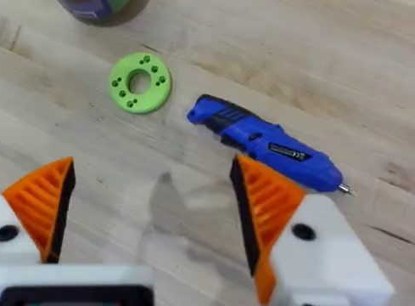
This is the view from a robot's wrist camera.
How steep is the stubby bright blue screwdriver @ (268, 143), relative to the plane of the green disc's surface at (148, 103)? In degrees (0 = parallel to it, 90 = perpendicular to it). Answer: 2 deg
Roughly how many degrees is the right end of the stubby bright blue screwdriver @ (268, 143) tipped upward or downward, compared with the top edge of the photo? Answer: Downward by 30 deg
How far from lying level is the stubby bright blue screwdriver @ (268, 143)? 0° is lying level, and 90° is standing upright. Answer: 2 deg
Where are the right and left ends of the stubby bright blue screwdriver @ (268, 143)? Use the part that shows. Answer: (354, 193) and (195, 101)
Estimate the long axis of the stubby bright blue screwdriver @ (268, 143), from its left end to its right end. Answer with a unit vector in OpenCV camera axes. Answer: [0.84, 0.53, -0.05]
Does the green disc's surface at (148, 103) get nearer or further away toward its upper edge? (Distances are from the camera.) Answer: Further away
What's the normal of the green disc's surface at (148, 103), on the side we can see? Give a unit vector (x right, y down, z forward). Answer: [0.02, -0.07, -1.00]
